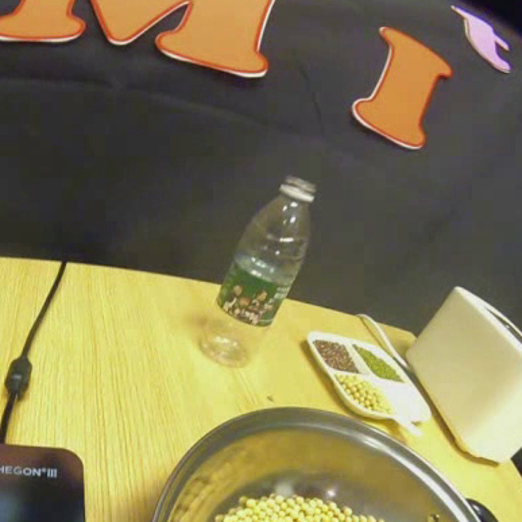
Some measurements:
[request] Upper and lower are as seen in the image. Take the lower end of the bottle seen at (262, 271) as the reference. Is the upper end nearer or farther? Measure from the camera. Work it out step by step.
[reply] Ends: upper (300, 179); lower (219, 363)
Axis, lower to upper (right, down, forward): [0.37, -0.91, -0.18]
Result: Nearer.
